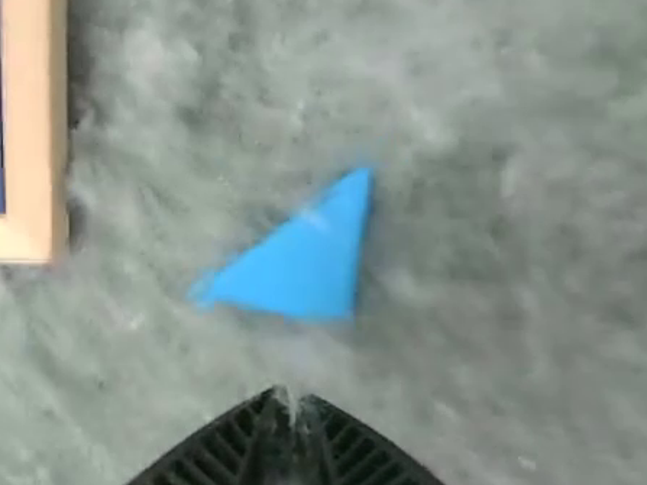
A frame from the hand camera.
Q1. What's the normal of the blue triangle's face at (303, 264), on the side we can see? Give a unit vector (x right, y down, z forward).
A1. [-0.01, 0.07, -1.00]

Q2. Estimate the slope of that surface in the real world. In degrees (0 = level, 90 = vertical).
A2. 2°

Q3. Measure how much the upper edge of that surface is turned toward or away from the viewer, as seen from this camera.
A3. 6° toward the viewer

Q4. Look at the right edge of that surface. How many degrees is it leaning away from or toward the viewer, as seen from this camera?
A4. 3° toward the viewer

